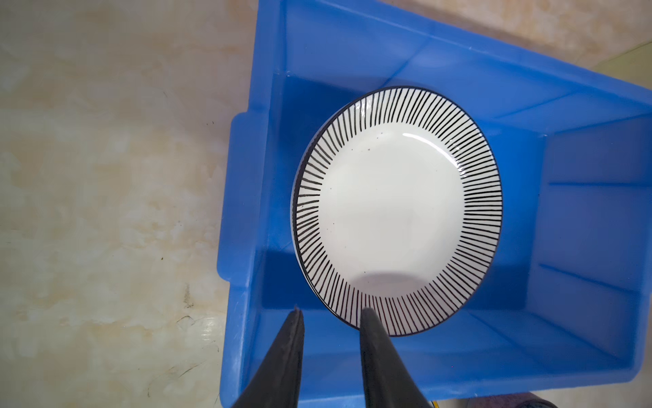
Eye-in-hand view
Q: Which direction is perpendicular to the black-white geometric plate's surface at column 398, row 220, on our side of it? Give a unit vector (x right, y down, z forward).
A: (0.26, 0.05, -0.96)
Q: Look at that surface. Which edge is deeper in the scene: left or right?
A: Right.
